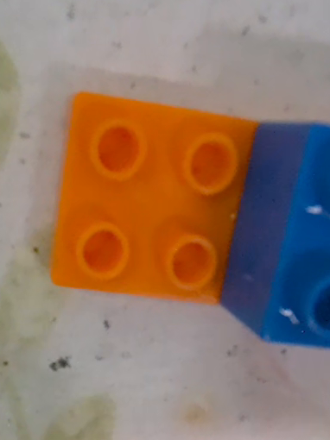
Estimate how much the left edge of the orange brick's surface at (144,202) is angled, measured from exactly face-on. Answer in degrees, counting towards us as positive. 13
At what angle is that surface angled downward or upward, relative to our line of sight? 6° down.
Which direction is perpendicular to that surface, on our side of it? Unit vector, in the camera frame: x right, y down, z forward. x=0.25, y=0.13, z=-0.96
